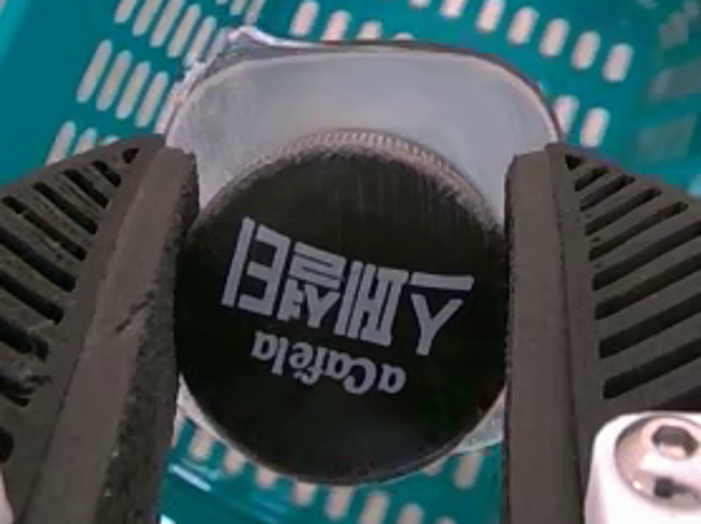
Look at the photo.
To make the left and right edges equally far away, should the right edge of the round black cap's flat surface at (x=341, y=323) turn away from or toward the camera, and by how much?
Turn it 4 degrees away from the camera
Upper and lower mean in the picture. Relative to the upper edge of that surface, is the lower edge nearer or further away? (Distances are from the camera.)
Further away
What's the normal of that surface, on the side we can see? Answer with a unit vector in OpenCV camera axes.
(-0.05, 0.25, -0.97)
